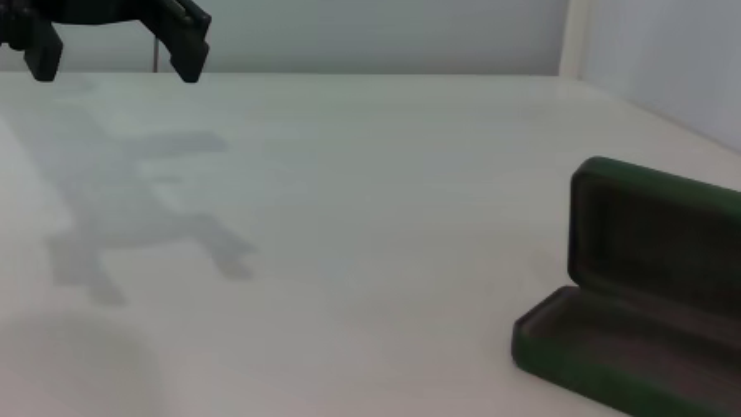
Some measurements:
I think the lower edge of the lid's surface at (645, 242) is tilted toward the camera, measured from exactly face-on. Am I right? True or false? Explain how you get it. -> Normal (right, down, forward): [-0.57, 0.23, -0.79]
Result: false
